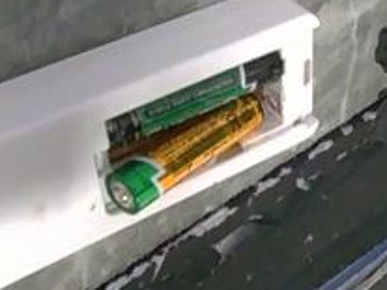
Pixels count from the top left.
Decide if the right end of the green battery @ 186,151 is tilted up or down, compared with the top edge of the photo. Up
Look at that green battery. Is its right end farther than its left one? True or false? True
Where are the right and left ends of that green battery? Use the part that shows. 262,105 and 111,199
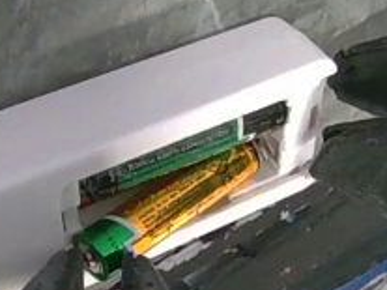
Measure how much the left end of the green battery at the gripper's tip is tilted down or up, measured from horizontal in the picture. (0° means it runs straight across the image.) Down by 22 degrees
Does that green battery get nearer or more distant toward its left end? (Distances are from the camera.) Nearer
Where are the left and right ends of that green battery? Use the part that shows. 79,195 and 288,110
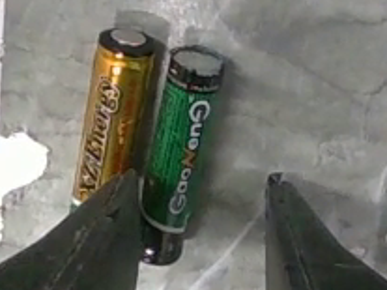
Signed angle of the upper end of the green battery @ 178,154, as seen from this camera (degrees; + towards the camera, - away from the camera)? 31
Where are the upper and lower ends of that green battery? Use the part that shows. 198,46 and 157,264
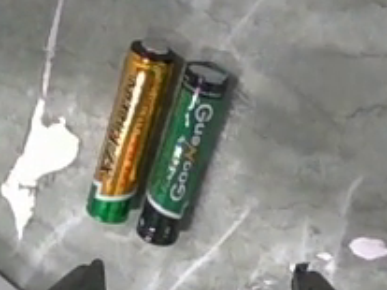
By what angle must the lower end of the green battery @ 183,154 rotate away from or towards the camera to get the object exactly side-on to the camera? Turn it towards the camera by 22 degrees
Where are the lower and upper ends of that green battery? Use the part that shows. 151,243 and 214,64
